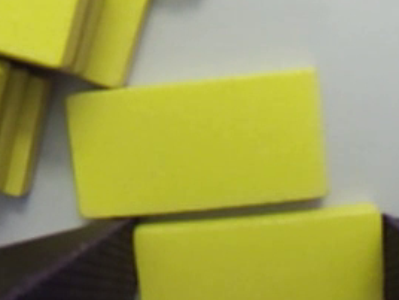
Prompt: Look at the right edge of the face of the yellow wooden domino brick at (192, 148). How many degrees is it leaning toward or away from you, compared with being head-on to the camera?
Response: toward by 6 degrees

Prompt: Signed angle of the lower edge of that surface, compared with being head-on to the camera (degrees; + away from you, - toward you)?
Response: 10

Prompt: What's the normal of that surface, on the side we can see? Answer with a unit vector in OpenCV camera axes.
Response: (-0.10, 0.17, -0.98)

